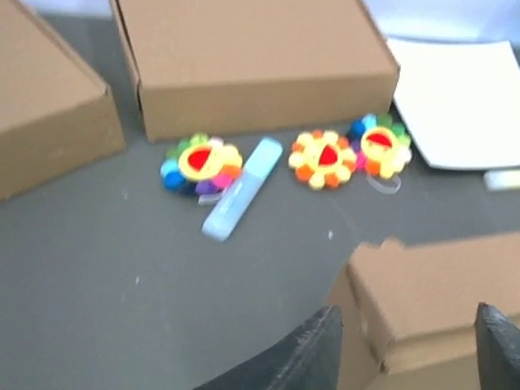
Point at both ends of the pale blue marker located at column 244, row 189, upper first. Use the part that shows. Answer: column 277, row 141 and column 211, row 238
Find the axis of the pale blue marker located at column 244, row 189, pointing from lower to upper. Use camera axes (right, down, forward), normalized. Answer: x=0.46, y=-0.72, z=0.52
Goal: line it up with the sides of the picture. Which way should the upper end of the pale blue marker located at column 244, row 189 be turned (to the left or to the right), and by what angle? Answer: Turn it 34 degrees to the left.
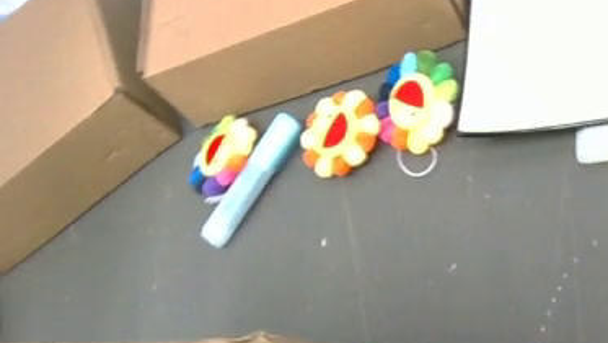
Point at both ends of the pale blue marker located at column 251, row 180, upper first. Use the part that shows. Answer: column 293, row 118 and column 209, row 243
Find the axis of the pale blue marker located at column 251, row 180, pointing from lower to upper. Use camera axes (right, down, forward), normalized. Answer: x=0.57, y=-0.82, z=-0.01
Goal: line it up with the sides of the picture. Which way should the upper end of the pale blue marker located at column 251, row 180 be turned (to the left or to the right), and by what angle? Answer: Turn it 34 degrees to the left.
